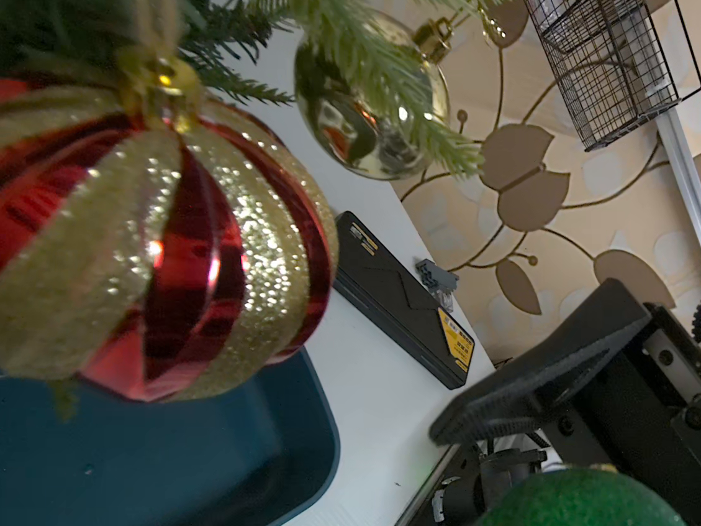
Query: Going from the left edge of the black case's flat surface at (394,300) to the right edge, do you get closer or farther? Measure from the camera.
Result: farther
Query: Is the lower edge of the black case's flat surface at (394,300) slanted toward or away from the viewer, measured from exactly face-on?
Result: toward the viewer
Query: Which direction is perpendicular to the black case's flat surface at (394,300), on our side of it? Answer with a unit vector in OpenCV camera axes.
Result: (0.59, -0.37, -0.72)
